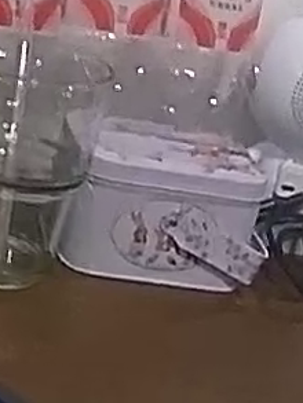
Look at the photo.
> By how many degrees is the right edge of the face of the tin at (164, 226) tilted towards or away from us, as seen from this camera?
Away by 14°
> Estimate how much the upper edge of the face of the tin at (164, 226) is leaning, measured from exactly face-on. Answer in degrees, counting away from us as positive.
-17
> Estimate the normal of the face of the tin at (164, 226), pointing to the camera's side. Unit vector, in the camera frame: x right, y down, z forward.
[0.22, 0.27, -0.94]
